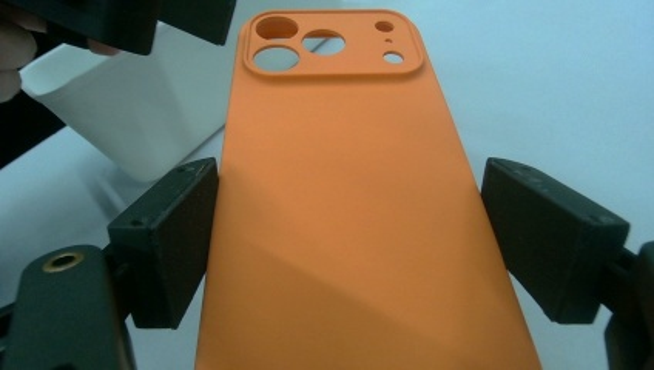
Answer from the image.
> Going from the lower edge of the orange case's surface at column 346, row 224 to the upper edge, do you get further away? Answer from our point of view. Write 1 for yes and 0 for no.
1
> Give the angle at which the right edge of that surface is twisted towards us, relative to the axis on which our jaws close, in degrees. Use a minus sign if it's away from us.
1
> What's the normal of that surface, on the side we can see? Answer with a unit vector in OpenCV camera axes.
x=-0.01, y=-0.52, z=-0.86
